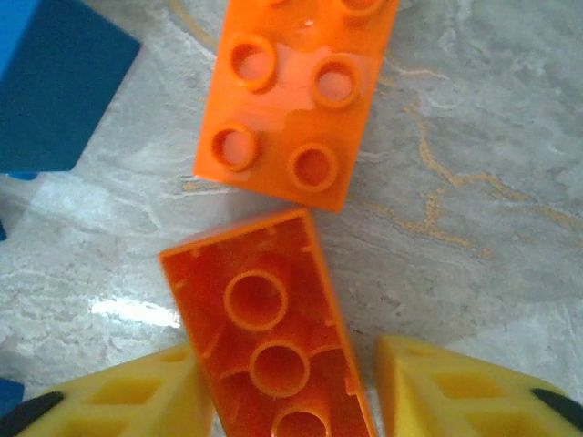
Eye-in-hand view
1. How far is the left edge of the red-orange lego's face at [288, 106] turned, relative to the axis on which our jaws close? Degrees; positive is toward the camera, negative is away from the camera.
-5
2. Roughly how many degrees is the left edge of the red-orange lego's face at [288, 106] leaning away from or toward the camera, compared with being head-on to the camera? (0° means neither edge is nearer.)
away from the camera by 6°
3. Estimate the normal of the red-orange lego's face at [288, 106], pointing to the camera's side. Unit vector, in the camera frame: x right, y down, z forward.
[-0.09, 0.14, -0.99]
